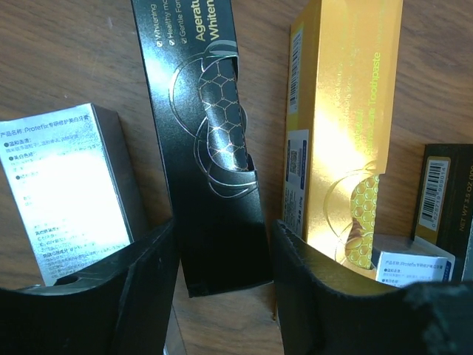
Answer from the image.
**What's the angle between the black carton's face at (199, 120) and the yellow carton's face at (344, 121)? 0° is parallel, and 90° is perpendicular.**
2 deg

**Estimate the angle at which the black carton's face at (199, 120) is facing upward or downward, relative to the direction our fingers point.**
up by 41 deg

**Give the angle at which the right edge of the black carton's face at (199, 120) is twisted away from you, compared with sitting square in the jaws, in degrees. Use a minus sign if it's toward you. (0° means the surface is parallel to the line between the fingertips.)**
4

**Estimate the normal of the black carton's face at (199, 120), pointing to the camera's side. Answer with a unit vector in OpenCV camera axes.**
[0.07, 0.12, -0.99]

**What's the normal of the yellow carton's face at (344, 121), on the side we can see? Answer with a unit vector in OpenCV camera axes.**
[0.10, 0.12, -0.99]

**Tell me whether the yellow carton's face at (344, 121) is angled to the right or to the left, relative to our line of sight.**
right

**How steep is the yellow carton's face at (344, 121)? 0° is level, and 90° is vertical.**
2 deg

